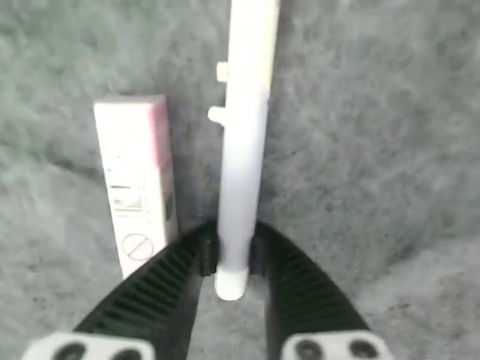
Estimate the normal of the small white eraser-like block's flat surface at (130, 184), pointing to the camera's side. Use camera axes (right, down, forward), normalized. (-0.06, 0.38, -0.92)
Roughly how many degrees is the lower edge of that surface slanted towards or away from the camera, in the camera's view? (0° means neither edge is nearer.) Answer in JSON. {"direction": "away", "degrees": 25}
